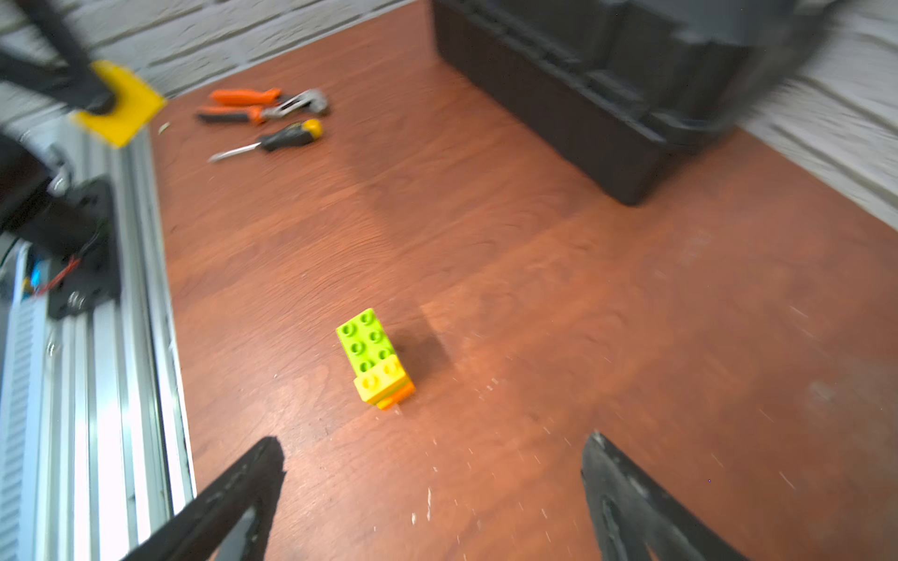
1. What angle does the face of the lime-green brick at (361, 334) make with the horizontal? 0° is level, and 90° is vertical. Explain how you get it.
Normal (right, down, forward): (-0.14, -0.43, -0.89)
Up: (-0.05, -0.45, -0.89)
Result: 5 deg
